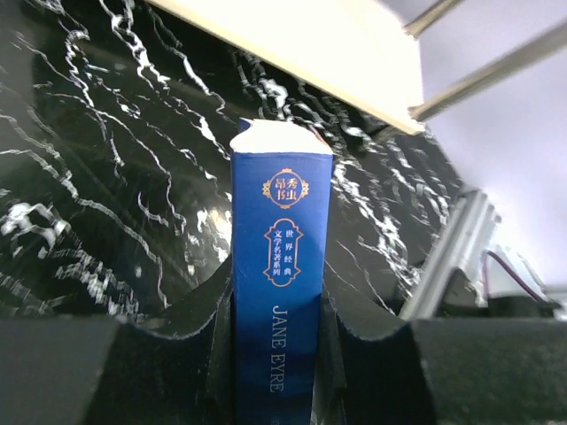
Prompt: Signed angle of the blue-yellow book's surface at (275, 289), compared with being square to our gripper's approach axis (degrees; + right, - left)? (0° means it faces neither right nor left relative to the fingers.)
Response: 8

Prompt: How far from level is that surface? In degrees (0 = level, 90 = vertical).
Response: 41 degrees

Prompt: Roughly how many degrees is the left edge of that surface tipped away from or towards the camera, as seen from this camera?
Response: 7 degrees towards

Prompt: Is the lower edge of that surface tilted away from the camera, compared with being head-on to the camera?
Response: yes

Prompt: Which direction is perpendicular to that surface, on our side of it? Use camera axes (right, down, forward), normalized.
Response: x=0.12, y=0.29, z=-0.95

